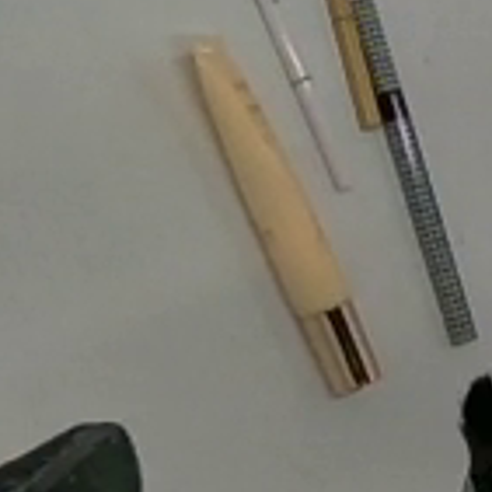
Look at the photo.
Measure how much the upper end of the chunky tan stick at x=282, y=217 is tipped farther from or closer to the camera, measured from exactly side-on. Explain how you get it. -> Ends: upper x=202, y=39; lower x=360, y=389
Axis, lower to upper (right, down, forward): (-0.41, -0.91, -0.03)
Result: 1 deg closer
